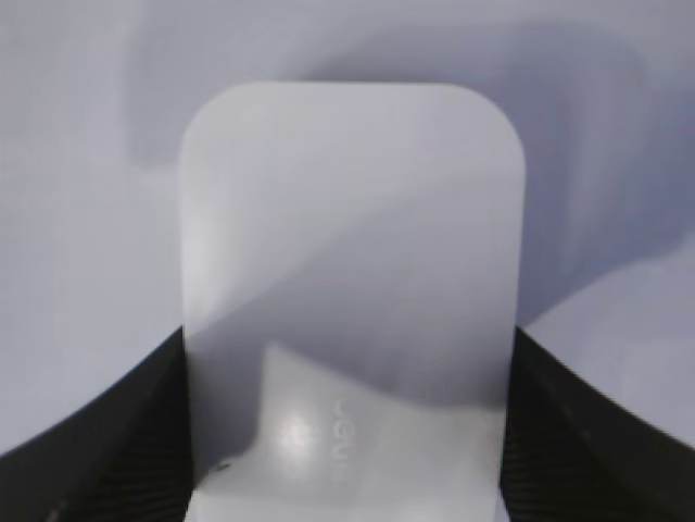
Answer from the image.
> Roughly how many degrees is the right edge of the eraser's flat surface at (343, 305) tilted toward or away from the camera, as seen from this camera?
2° toward
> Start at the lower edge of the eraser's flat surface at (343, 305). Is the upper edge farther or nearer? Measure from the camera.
nearer
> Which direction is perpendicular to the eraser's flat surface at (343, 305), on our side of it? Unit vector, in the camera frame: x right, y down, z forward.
(-0.03, 0.20, -0.98)
